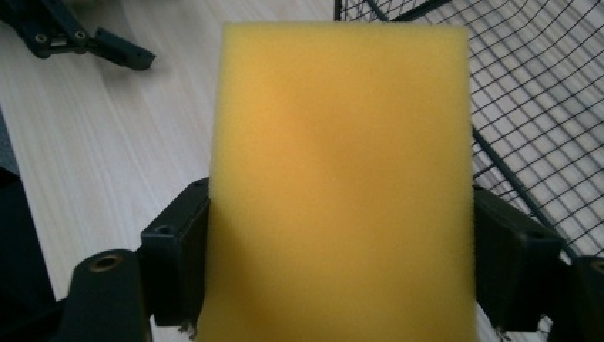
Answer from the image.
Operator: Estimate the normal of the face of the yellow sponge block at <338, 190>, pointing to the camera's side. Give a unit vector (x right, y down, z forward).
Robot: (-0.03, -0.06, -1.00)
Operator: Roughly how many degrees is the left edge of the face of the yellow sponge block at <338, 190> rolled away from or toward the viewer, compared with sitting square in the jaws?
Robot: Away by 2 degrees
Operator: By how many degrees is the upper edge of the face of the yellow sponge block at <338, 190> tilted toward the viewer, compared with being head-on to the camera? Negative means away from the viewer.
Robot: 0
